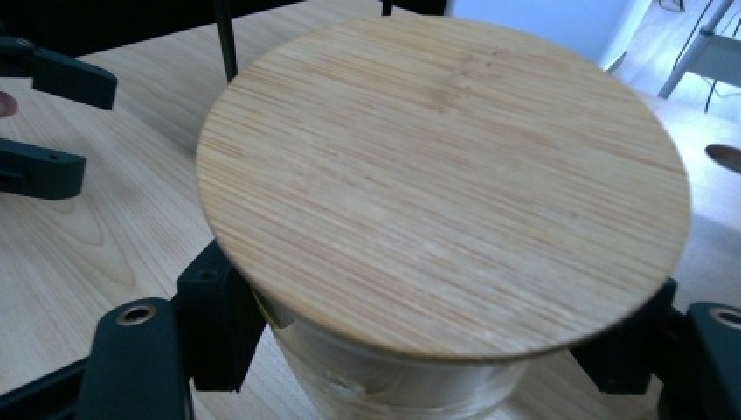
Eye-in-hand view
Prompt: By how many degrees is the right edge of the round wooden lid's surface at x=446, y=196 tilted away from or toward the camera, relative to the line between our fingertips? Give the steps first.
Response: Normal (right, down, forward): x=0.00, y=-0.60, z=-0.80
Line between the fingertips: x=1.00, y=0.01, z=0.01
Result: toward by 1 degree

